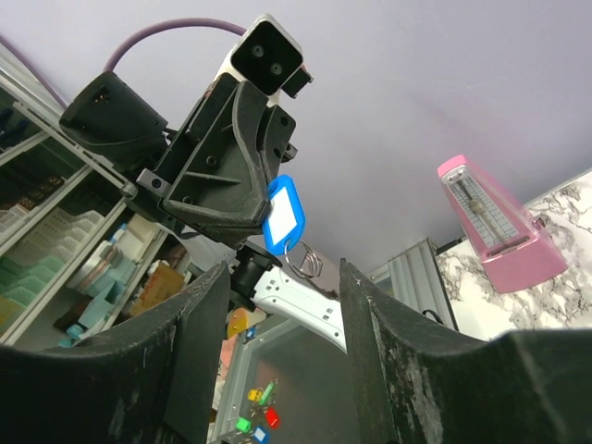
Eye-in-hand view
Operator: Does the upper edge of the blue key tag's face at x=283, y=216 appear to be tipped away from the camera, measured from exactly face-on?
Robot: Yes.
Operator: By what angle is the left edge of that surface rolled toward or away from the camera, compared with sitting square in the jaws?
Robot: 41 degrees away.
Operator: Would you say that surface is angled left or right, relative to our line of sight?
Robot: Left.
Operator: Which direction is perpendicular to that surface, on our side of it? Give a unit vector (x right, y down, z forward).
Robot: (-0.67, -0.52, -0.53)
